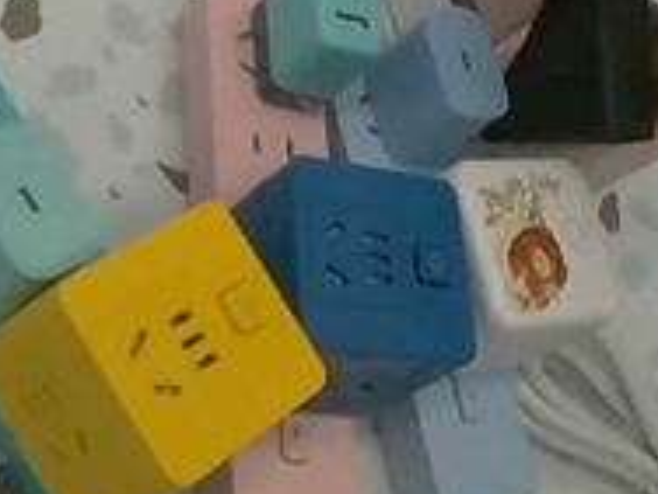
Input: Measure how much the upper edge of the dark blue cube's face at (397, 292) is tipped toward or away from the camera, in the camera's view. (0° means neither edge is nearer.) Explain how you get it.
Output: Normal (right, down, forward): (0.49, -0.36, -0.79)
Result: 23 deg away from the camera
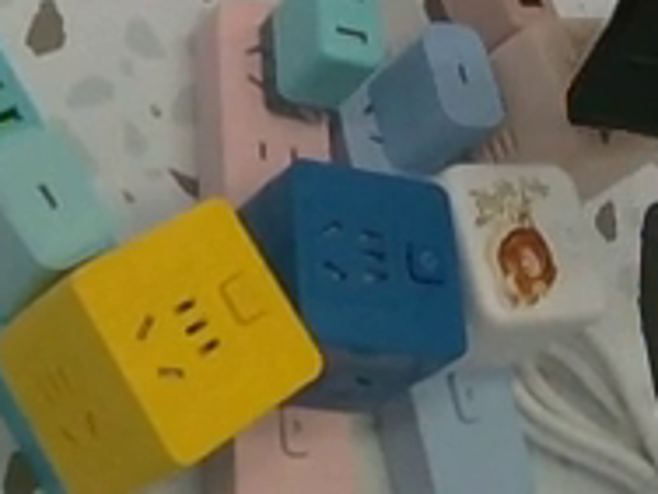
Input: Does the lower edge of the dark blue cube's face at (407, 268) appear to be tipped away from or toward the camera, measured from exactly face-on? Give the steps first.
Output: Normal (right, down, forward): (0.48, -0.38, -0.79)
Result: toward the camera
